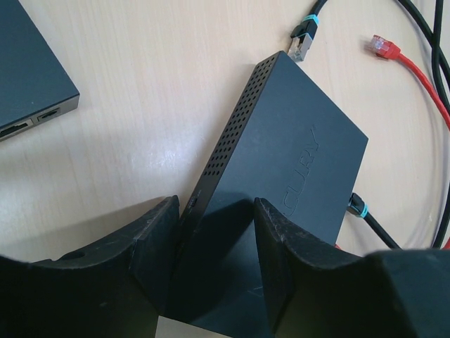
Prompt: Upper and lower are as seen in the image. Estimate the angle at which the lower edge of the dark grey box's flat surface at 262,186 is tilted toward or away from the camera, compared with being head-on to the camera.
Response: 1 deg toward the camera

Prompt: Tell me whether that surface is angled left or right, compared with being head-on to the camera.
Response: Right

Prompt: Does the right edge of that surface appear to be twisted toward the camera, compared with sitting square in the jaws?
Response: No

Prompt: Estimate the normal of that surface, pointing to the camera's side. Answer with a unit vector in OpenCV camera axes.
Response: (0.49, -0.07, -0.87)

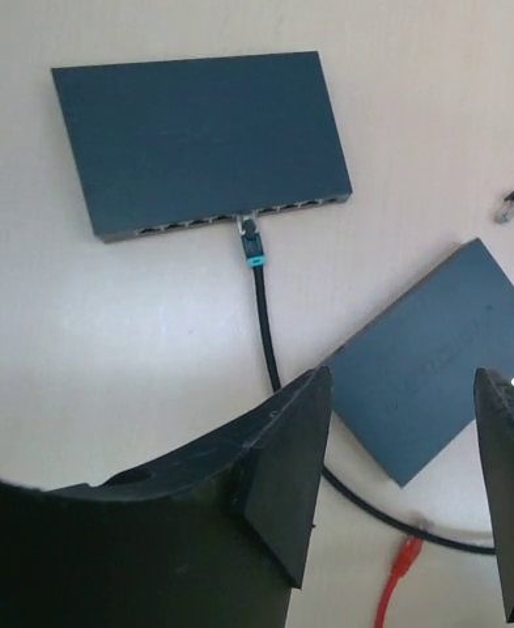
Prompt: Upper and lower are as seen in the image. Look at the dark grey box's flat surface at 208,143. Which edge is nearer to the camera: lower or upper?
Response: The lower edge

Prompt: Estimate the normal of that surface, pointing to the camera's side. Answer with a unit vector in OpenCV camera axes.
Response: (0.01, -0.12, -0.99)

